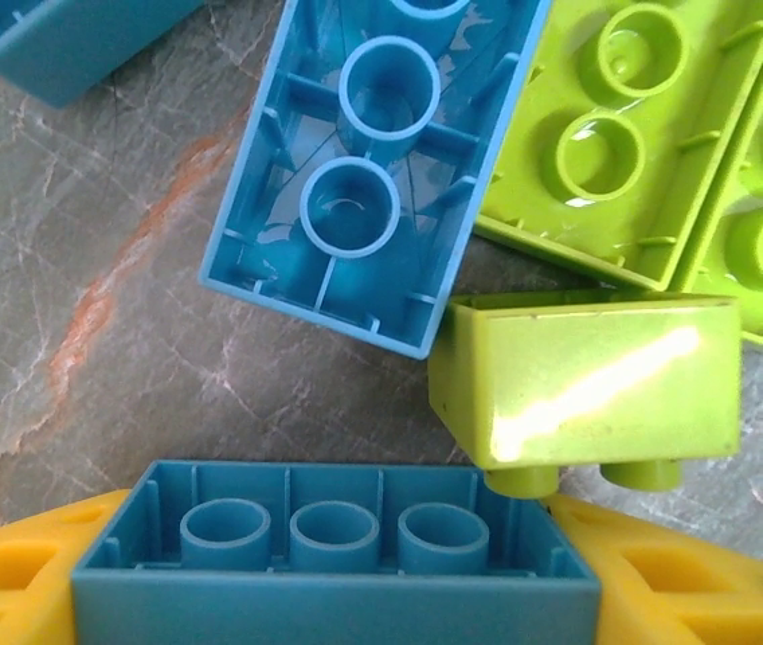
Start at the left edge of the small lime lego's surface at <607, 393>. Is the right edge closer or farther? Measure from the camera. Farther
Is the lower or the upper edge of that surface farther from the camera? Lower
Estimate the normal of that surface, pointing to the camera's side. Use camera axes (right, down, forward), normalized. x=0.08, y=0.09, z=-0.99
